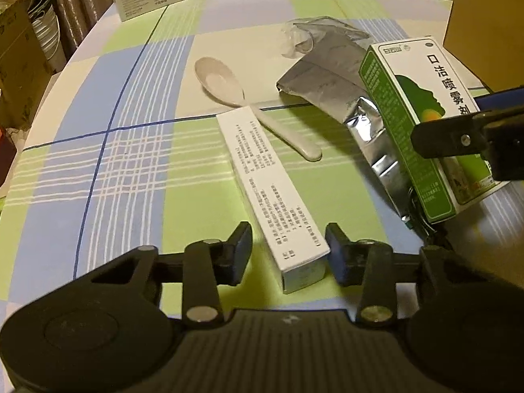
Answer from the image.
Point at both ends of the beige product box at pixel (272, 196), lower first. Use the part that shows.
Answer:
(314, 282) and (232, 108)
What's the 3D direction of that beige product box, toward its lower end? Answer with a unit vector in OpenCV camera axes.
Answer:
[0.33, 0.76, -0.56]
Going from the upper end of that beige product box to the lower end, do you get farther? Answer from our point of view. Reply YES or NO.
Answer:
NO
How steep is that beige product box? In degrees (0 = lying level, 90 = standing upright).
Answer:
2 deg
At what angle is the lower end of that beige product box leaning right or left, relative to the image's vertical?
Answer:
right by 25 deg
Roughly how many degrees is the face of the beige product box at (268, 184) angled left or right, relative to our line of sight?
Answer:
left by 9 deg
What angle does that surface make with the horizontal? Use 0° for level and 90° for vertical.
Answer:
4 deg
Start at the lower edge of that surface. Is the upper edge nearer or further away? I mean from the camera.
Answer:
further away
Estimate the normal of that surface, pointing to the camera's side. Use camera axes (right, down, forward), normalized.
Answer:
[-0.14, -0.56, -0.82]
